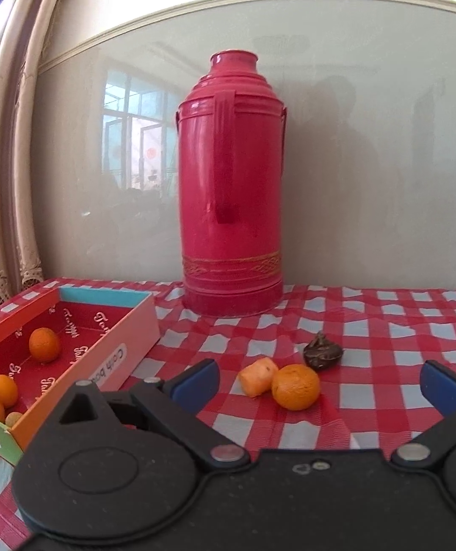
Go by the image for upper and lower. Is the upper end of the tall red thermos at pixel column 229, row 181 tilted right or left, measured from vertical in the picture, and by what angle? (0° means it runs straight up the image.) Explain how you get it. Ends: upper column 235, row 49; lower column 234, row 316
Result: 0°.
